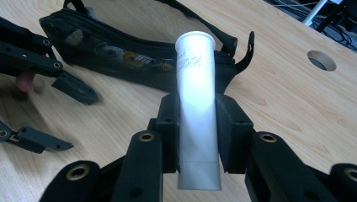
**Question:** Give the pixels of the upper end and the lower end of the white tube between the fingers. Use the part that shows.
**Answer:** (196, 31) and (199, 189)

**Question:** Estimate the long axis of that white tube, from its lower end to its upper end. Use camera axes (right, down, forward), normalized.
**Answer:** (0.03, -0.93, 0.37)

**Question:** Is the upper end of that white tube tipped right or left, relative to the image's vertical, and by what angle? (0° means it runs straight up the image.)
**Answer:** 1 deg left.

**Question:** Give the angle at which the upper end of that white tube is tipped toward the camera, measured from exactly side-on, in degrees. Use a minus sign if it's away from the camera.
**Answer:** -23

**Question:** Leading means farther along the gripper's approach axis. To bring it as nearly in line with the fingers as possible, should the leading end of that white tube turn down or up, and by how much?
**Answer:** Turn it 50 deg down.

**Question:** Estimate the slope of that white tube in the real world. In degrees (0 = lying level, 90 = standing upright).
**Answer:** 12 deg.

